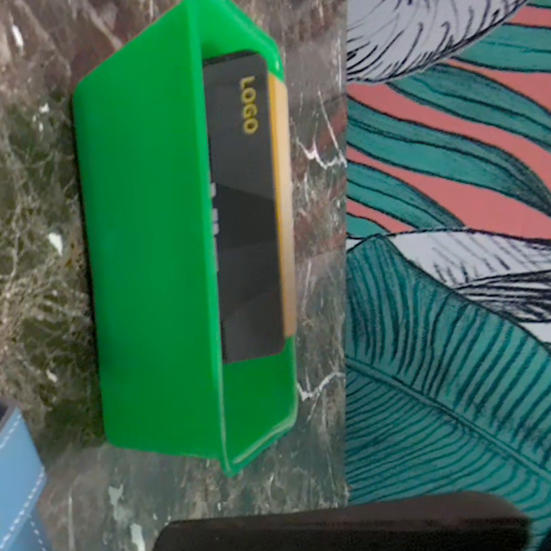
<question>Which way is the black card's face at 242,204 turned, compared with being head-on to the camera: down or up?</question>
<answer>Up</answer>
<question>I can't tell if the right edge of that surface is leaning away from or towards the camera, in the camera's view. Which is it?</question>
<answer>Away</answer>
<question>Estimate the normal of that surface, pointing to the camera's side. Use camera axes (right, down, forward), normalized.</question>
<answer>x=0.60, y=-0.10, z=-0.79</answer>
